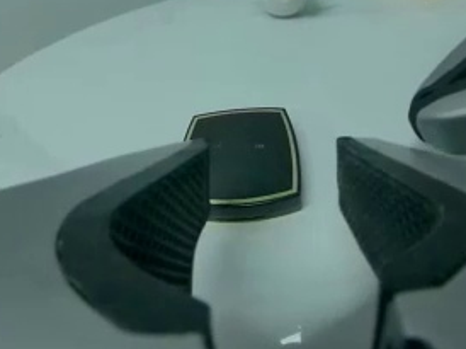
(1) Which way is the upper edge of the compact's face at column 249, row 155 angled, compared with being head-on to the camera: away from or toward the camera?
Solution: Away
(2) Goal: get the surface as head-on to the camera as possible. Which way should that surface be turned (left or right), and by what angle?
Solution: Turn it 8 degrees right
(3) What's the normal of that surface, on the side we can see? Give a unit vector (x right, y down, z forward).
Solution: [-0.16, -0.52, -0.84]
